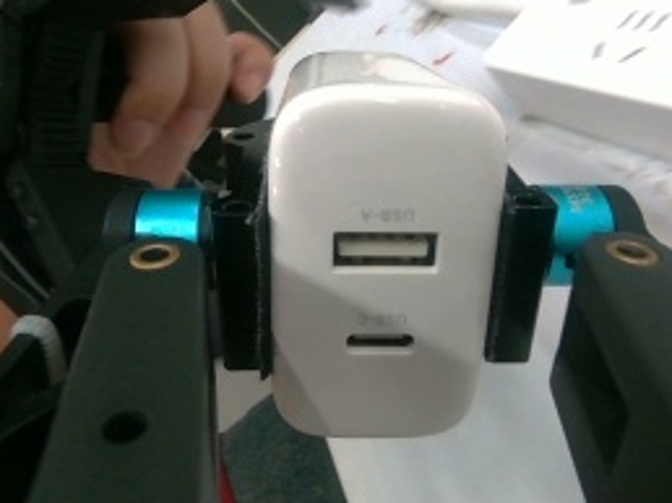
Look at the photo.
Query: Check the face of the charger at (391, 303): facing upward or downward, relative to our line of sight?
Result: Down
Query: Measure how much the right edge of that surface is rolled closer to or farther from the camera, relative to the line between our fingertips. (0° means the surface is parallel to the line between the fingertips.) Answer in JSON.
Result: {"direction": "closer", "degrees": 1}
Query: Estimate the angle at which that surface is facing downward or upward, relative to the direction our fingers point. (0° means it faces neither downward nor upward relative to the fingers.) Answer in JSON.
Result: {"direction": "none", "degrees": 0}
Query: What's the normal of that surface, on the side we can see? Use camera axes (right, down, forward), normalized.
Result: x=0.03, y=0.40, z=-0.91
